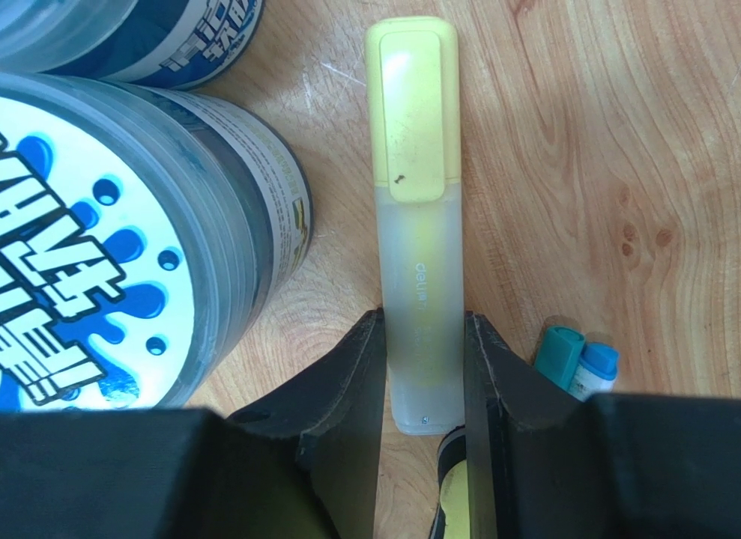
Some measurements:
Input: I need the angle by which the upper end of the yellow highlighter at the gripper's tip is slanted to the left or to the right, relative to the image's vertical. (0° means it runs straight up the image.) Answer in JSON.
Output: {"direction": "left", "degrees": 3}
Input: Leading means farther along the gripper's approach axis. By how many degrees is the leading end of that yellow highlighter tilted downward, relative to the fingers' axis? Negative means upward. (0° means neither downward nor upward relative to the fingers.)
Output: -59
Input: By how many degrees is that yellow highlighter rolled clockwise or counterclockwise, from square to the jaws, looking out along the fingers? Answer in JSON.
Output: {"direction": "CCW", "degrees": 2}
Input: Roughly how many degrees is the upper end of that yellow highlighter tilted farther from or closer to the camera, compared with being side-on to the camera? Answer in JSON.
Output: {"direction": "closer", "degrees": 18}
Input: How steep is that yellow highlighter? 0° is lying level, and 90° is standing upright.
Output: 2 degrees
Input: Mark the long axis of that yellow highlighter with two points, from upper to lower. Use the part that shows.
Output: (412, 17) and (431, 434)
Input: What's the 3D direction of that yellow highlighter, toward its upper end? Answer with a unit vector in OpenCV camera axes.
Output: (-0.08, -0.94, -0.33)
